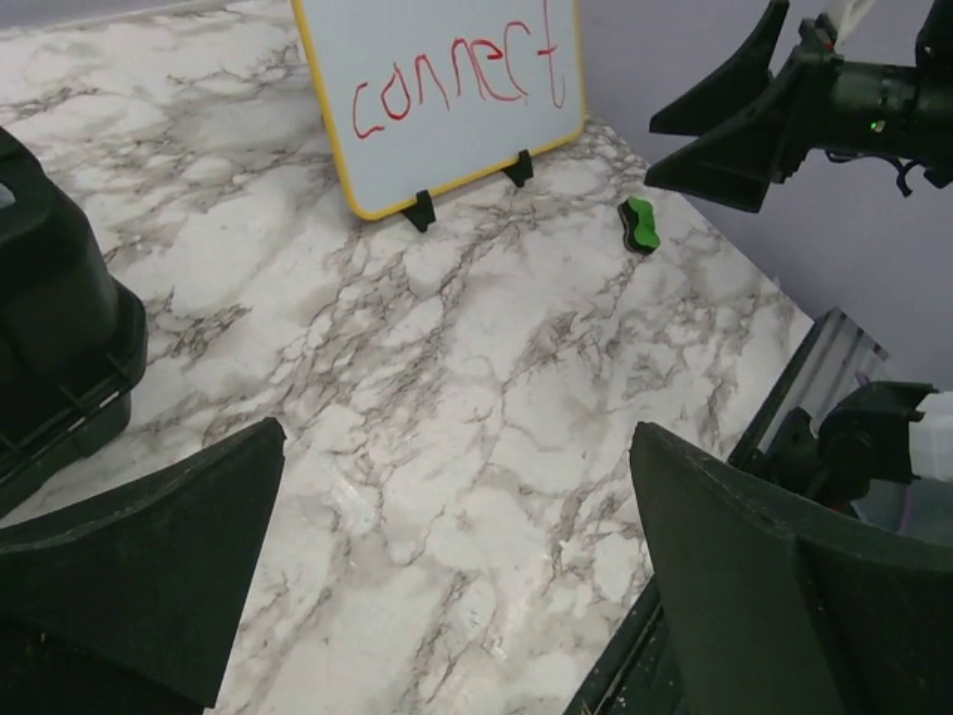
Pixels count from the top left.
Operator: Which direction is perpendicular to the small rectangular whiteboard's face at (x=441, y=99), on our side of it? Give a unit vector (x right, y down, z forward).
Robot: (0.70, 0.23, -0.67)
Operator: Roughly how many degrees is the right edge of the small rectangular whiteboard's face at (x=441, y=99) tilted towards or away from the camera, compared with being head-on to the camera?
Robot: away from the camera by 42 degrees
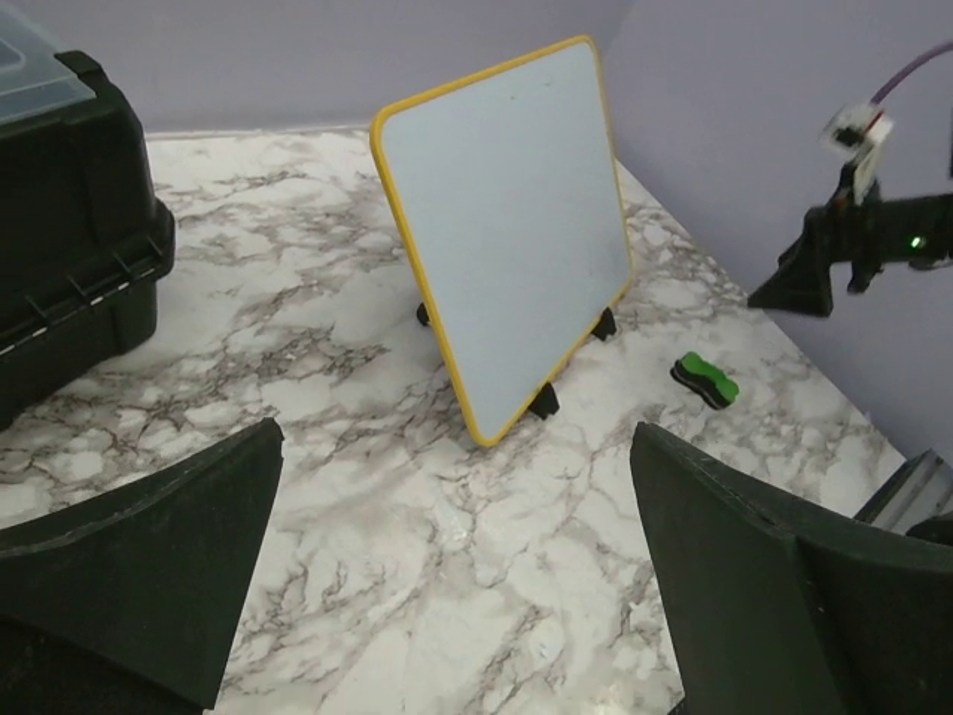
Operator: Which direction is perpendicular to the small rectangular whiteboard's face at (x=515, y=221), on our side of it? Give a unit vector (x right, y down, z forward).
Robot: (0.80, 0.07, -0.60)
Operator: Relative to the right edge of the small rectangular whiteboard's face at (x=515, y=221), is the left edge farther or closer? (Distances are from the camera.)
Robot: closer
